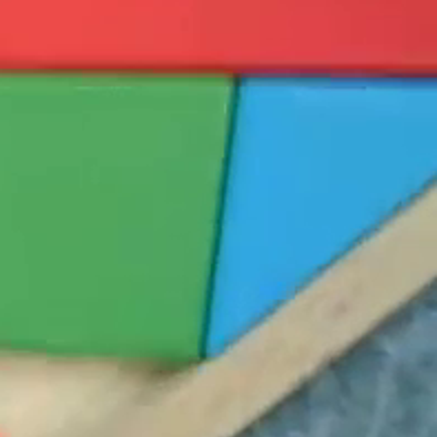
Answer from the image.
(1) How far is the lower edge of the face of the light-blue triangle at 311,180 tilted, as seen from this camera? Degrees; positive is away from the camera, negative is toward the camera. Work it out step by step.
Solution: Normal (right, down, forward): (0.27, 0.21, -0.94)
Result: 11
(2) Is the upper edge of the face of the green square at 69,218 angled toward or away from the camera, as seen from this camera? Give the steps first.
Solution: Normal (right, down, forward): (0.31, 0.24, -0.92)
Result: Toward the camera
